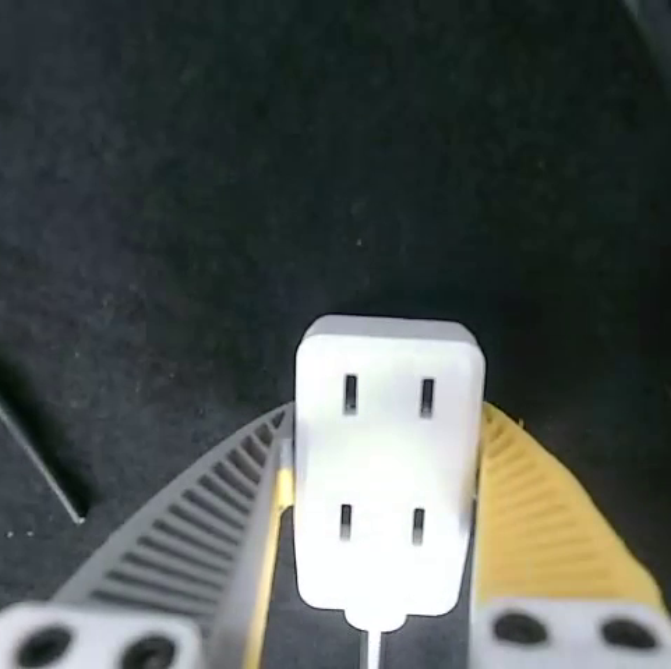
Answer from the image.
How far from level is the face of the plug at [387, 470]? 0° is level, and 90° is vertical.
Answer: 4°
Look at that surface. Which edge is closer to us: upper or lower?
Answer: upper
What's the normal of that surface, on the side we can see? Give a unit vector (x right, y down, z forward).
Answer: x=-0.11, y=0.32, z=-0.94
